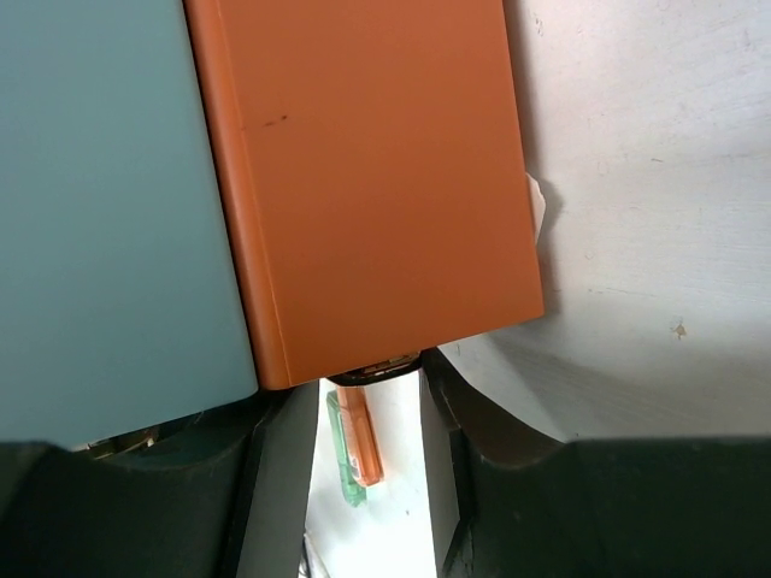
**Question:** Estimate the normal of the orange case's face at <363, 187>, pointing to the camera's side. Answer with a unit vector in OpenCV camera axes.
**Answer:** (0.41, 0.05, -0.91)

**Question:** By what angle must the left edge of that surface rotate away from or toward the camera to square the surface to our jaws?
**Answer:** turn it away from the camera by 25 deg

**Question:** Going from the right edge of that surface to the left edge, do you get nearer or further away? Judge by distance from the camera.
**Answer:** nearer

